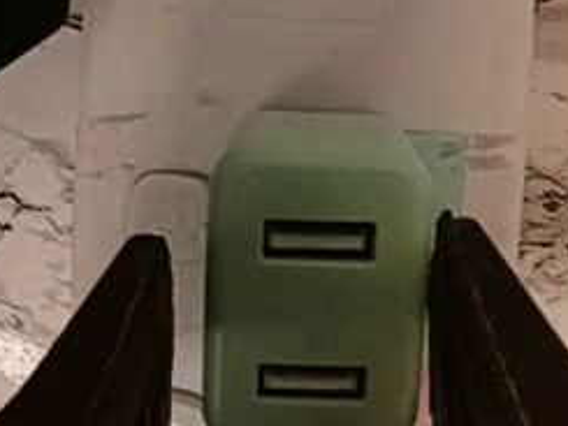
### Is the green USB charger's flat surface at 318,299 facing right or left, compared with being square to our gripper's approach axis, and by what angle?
left by 3 degrees

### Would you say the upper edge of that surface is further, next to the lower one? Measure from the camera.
no

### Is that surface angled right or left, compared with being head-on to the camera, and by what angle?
0 degrees

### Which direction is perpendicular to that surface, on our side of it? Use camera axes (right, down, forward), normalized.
[-0.04, 0.24, -0.97]

